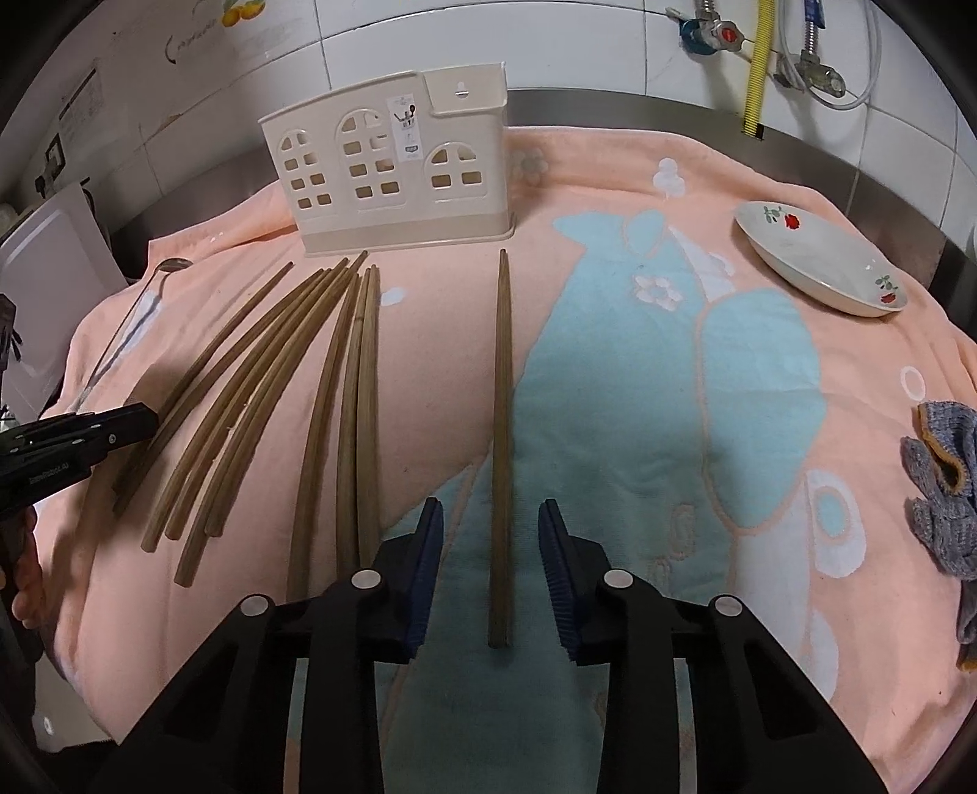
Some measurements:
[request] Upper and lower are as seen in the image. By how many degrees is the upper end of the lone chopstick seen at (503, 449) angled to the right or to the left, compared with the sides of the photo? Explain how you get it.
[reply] Ends: upper (503, 249); lower (499, 648)
Result: 1° to the right.
